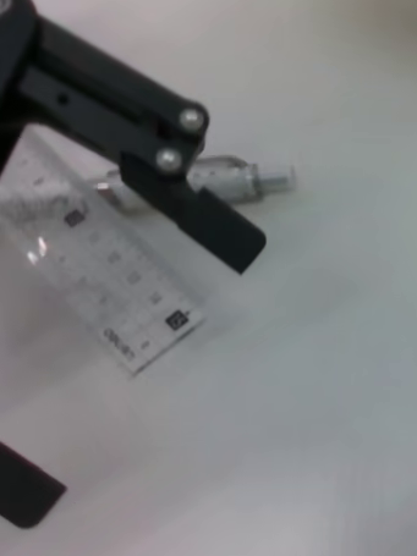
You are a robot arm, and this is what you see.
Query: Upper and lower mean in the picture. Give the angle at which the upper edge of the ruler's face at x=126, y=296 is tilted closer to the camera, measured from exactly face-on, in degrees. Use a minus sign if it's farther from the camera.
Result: -38
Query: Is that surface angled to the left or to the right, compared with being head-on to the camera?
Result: left
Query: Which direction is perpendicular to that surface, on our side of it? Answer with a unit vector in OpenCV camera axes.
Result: x=-0.32, y=-0.58, z=-0.75
